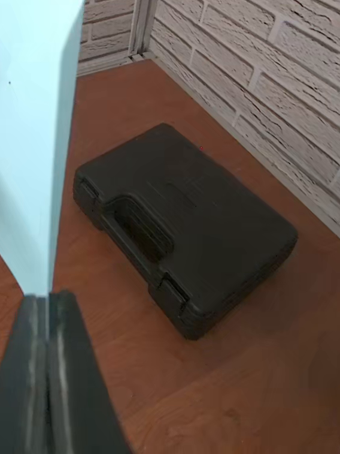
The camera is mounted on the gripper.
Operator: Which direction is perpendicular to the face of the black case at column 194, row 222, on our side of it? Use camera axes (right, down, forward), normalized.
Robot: (0.20, -0.57, -0.80)
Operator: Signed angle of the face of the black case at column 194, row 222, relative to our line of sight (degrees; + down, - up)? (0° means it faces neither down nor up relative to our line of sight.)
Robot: -37
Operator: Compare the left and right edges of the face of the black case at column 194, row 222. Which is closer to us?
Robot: Left
